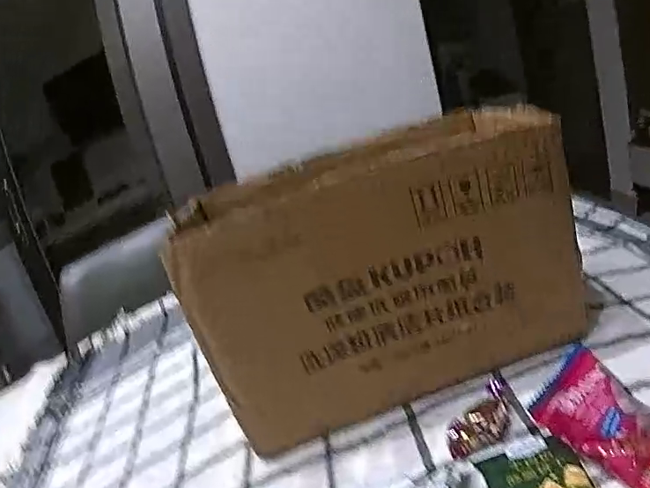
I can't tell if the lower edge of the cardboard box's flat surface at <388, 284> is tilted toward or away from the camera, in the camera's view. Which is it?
away
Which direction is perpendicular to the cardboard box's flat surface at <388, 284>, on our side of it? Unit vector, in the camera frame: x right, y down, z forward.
x=0.08, y=0.28, z=-0.96
